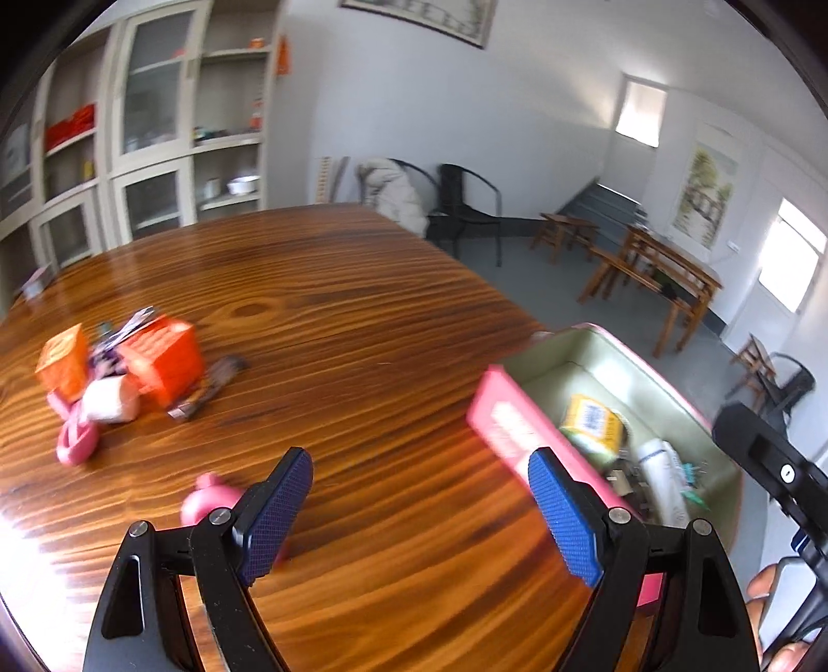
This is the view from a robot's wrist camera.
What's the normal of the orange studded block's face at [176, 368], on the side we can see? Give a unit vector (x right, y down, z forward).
x=0.95, y=0.24, z=-0.18
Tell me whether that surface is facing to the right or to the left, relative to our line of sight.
right
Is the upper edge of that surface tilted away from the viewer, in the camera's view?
no
